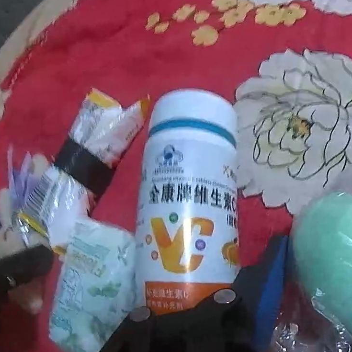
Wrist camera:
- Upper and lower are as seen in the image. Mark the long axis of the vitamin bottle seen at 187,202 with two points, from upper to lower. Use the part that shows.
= 196,89 and 193,315
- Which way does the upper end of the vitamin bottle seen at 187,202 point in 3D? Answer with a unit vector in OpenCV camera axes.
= [0.07, -0.92, 0.39]
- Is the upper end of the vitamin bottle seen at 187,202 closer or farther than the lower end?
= Farther.
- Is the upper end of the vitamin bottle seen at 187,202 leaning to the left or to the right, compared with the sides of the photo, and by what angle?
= 1 deg to the right.
